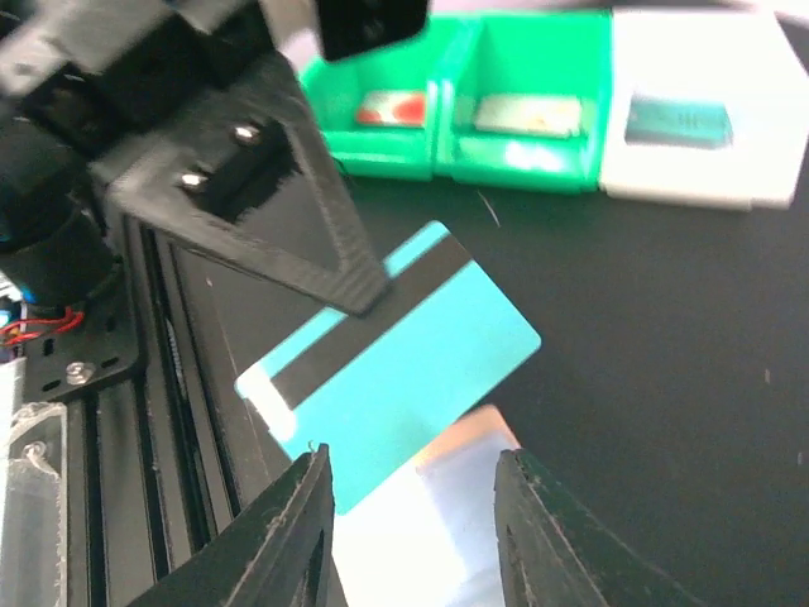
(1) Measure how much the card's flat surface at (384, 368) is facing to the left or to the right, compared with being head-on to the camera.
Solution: 2° to the left
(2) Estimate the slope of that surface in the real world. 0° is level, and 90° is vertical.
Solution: 34°
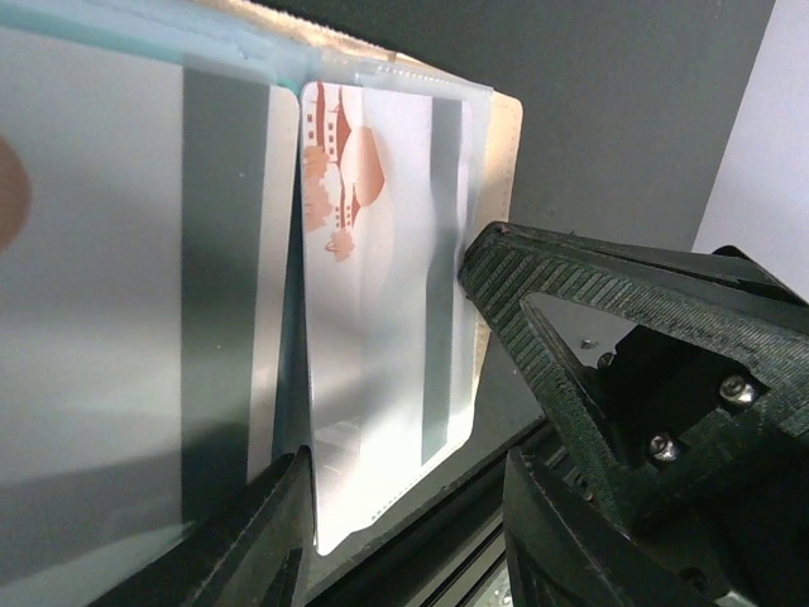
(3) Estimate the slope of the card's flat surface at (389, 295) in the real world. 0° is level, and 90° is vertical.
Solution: 2°
